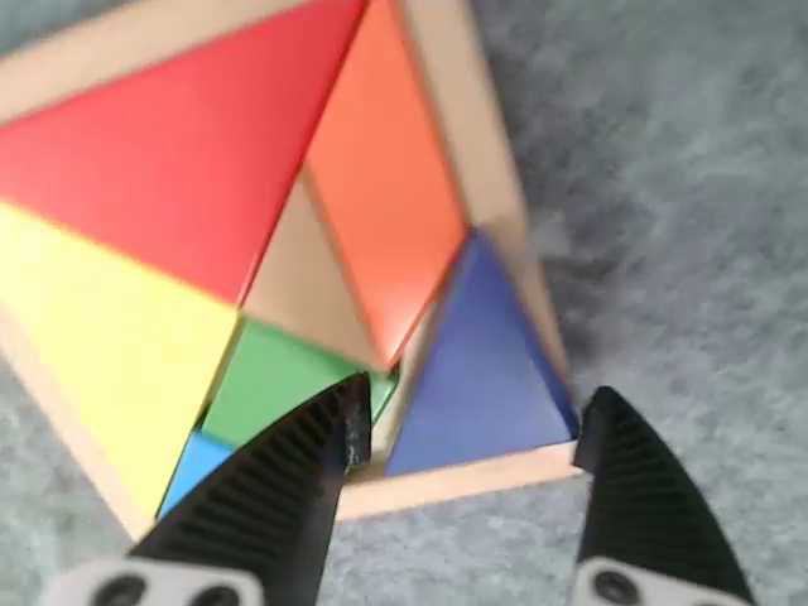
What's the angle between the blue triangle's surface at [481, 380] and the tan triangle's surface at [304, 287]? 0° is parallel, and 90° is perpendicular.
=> 2°.
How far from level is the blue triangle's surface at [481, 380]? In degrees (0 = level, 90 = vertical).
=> 3°.
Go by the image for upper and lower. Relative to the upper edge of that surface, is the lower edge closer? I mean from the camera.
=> Nope.
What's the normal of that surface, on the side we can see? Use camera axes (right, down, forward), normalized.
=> [-0.17, 0.41, -0.90]
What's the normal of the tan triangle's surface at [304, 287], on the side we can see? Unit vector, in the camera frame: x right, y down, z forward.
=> [-0.14, 0.41, -0.90]
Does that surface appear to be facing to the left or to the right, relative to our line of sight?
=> To the left.
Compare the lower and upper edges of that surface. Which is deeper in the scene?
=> The lower edge.
